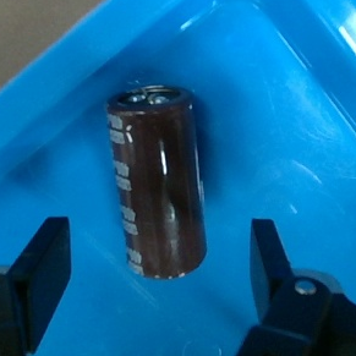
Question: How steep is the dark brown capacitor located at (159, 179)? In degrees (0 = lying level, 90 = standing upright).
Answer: 0°

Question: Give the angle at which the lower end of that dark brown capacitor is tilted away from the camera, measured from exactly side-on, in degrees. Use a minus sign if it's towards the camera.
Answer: 26

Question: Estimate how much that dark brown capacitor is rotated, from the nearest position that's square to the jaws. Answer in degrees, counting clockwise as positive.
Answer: -4

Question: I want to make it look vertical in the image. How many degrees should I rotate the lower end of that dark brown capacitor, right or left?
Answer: turn it left by 7°

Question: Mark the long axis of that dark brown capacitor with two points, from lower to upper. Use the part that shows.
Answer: (171, 278) and (147, 86)

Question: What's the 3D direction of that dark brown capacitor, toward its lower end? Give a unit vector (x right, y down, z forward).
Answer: x=0.10, y=0.90, z=0.42

